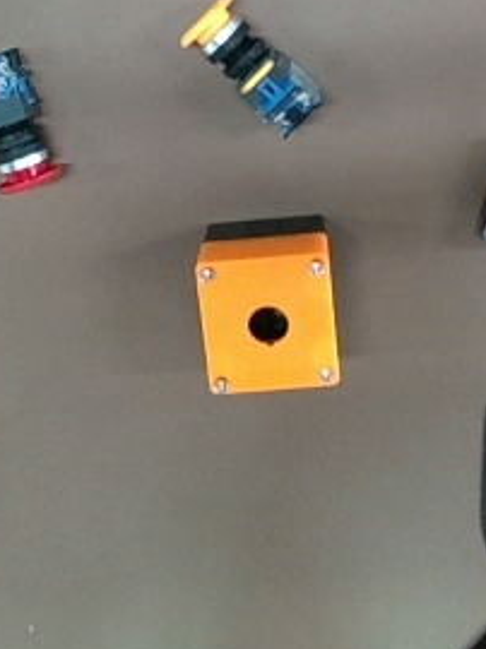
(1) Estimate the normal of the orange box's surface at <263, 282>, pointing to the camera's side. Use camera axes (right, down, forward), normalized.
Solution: [-0.08, 0.42, -0.90]
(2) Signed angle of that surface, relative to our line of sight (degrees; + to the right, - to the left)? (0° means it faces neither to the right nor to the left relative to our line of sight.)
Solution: -4
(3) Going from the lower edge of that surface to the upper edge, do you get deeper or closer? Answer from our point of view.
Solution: closer
